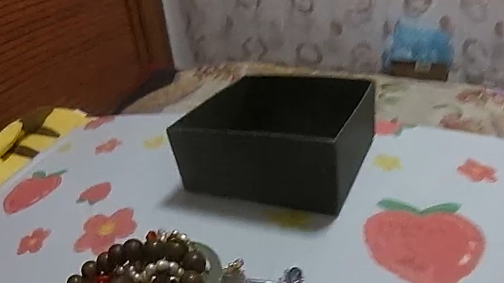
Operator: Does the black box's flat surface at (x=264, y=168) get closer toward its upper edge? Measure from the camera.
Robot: Yes.
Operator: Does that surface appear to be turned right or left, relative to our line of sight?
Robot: Left.
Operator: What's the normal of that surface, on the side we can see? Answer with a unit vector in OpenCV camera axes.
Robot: [-0.44, 0.45, -0.77]
